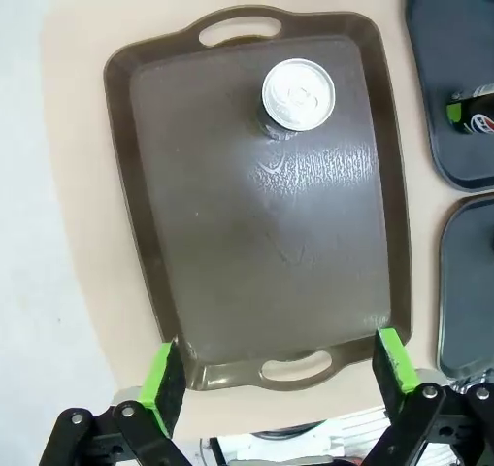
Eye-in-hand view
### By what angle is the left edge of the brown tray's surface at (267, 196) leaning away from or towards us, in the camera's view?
5 degrees towards

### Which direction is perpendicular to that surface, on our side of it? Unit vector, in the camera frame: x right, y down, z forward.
(0.02, 0.22, -0.97)

